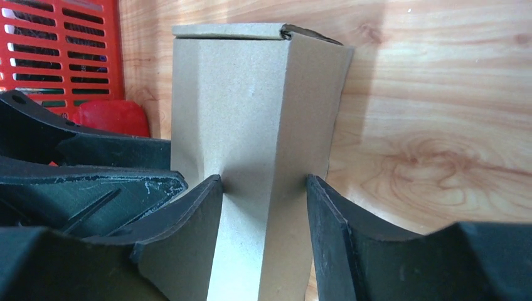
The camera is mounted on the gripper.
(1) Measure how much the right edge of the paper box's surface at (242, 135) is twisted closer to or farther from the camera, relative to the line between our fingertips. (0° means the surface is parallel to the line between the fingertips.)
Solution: closer by 41°
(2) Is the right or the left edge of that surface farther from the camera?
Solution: left
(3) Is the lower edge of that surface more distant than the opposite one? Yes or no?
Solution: yes
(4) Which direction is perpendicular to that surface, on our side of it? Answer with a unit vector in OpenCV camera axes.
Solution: [-0.65, 0.16, -0.74]
